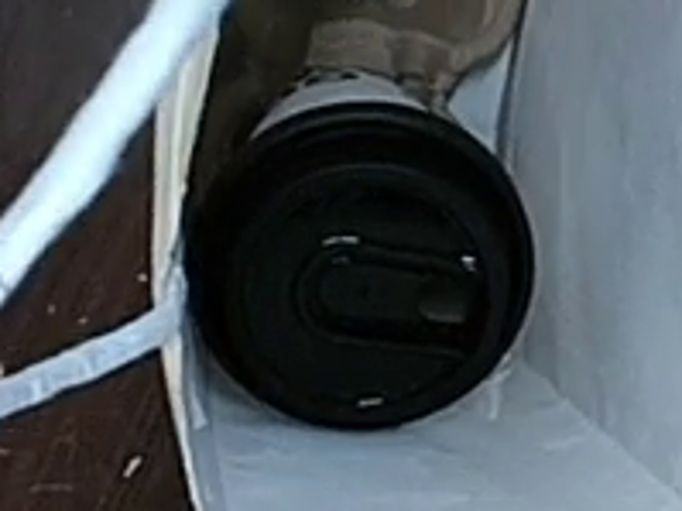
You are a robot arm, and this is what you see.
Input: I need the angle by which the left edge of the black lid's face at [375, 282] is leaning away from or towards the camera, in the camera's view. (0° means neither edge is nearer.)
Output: 15° towards.
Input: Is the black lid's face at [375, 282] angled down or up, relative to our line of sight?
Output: Down.
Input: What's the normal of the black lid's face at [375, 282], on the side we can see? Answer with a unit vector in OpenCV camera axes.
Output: x=0.21, y=0.32, z=-0.92
